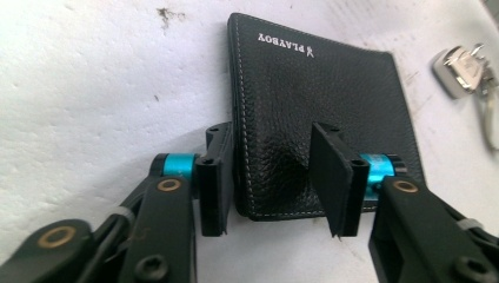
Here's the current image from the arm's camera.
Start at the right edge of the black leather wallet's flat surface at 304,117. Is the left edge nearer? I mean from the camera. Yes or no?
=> yes
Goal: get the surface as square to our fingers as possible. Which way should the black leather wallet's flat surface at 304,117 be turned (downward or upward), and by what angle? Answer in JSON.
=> {"turn": "down", "degrees": 35}
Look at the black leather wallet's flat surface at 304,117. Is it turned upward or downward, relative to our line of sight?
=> up
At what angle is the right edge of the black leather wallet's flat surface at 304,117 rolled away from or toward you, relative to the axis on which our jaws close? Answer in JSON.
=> {"direction": "away", "degrees": 23}
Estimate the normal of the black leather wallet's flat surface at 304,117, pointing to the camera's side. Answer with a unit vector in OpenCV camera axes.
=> [0.40, -0.27, -0.88]
